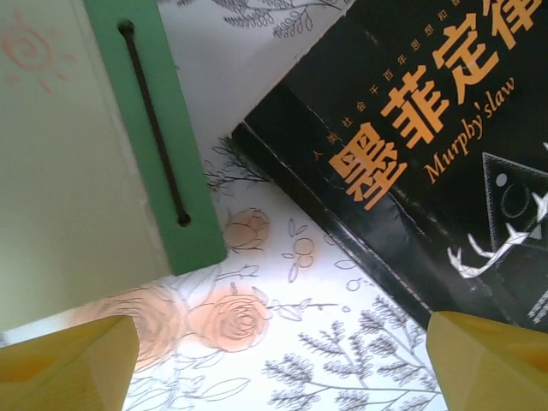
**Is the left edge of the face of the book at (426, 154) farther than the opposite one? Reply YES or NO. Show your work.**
Normal (right, down, forward): x=0.29, y=0.17, z=-0.94
Result: NO

